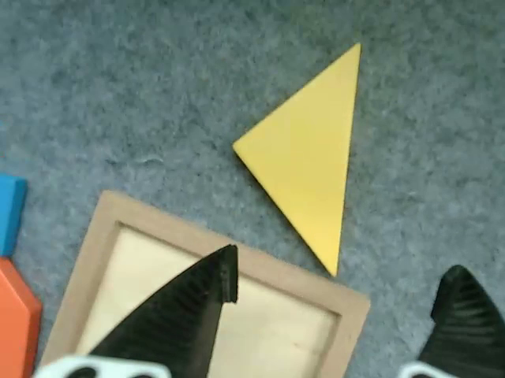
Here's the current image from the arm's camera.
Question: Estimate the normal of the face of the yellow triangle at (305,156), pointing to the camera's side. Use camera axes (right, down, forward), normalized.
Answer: [-0.05, 0.00, -1.00]

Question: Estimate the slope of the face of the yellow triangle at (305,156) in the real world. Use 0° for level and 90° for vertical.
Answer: 2°.

